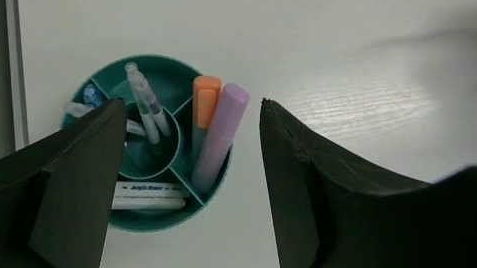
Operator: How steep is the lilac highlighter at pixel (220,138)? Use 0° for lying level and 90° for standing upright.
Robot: 41°.
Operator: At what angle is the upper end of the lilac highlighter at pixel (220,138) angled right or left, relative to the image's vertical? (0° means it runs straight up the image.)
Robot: Right by 21°.
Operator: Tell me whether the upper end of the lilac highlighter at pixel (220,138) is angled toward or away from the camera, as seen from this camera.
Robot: Toward.
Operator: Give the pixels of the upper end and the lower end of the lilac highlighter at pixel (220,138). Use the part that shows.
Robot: (239,86) and (199,192)
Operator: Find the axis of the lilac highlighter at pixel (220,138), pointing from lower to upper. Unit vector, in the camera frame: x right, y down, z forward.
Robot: x=0.31, y=-0.73, z=-0.61
